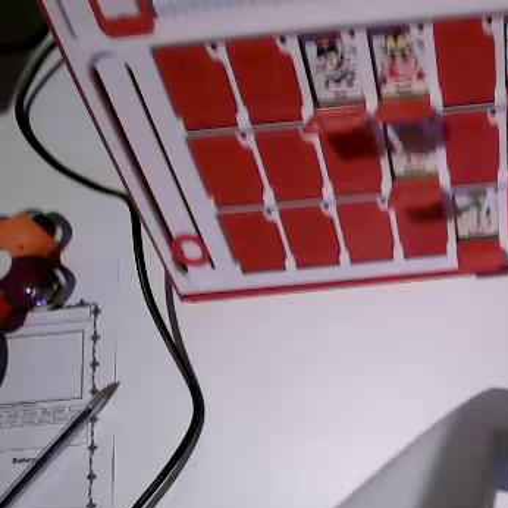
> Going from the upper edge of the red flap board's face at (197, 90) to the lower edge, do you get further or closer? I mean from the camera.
further
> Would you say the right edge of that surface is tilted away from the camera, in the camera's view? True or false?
false
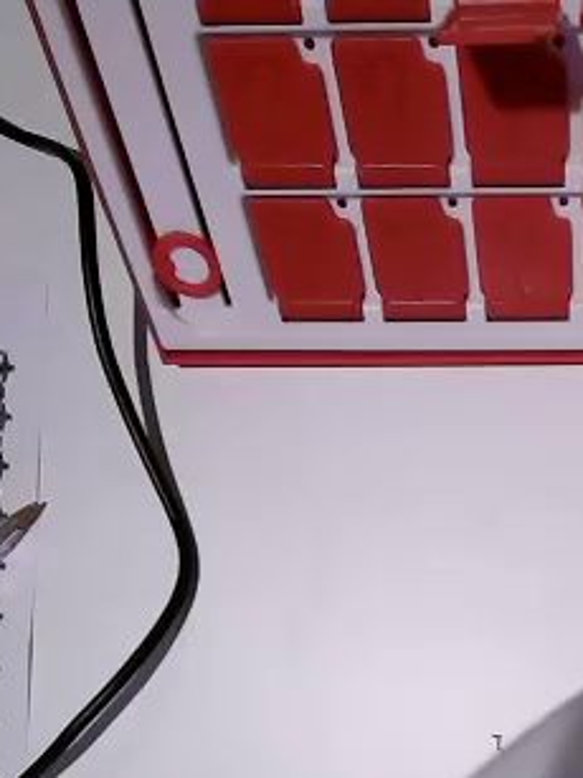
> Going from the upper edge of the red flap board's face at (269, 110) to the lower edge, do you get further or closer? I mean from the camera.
further
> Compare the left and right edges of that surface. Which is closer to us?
right
